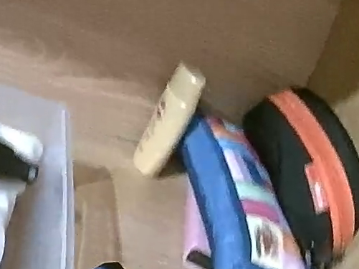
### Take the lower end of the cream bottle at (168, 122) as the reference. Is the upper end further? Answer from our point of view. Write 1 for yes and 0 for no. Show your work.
Ends: upper (193, 68); lower (141, 174)
Axis, lower to upper (right, down, forward): x=0.46, y=-0.80, z=-0.39
Result: 0

